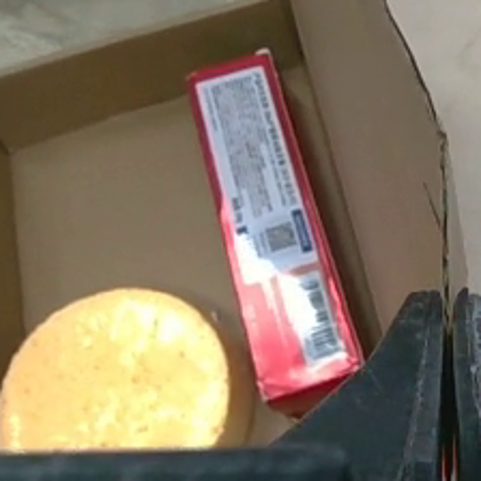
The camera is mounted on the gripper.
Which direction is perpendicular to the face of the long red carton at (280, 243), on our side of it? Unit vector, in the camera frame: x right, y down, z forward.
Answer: [-0.25, -0.39, -0.88]
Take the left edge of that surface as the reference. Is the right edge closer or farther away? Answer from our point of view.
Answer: closer
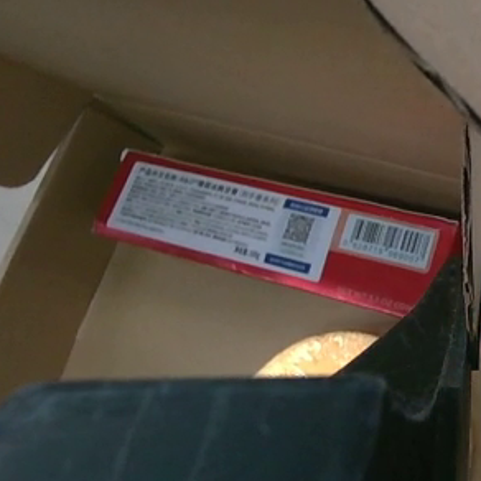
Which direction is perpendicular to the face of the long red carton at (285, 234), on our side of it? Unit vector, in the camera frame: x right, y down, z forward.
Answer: [-0.49, -0.22, -0.84]
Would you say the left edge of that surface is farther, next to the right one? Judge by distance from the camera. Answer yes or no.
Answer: yes
